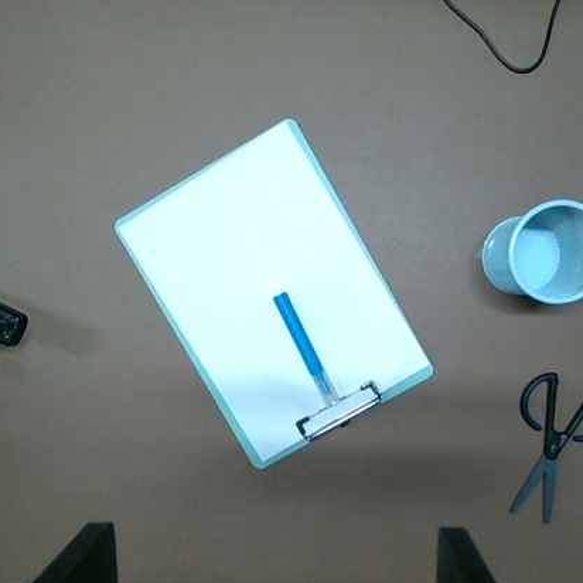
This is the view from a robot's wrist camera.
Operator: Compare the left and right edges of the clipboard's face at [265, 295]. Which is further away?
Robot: the left edge
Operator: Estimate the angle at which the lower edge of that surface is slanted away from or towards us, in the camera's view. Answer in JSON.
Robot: {"direction": "none", "degrees": 0}
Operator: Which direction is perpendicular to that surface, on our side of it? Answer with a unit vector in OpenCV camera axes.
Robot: x=-0.09, y=-0.01, z=-1.00
